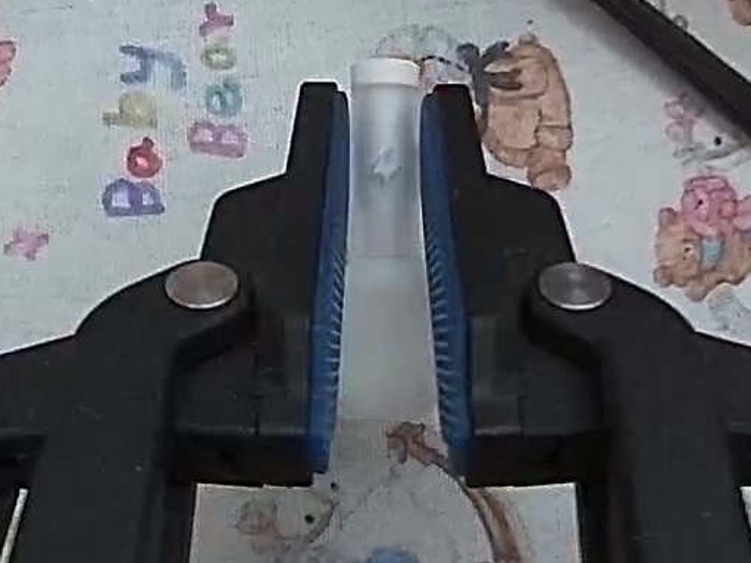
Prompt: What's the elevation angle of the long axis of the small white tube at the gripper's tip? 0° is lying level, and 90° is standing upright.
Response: 37°

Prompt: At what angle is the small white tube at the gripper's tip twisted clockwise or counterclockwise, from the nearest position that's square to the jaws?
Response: counterclockwise by 1°

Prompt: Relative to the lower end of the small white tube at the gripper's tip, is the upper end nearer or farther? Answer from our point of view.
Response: nearer

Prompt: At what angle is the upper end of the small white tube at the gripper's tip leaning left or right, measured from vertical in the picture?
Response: left by 1°

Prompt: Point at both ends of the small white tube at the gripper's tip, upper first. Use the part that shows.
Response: (385, 58) and (389, 423)

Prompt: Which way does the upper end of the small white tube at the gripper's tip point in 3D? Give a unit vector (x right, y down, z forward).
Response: x=-0.02, y=-0.81, z=-0.59

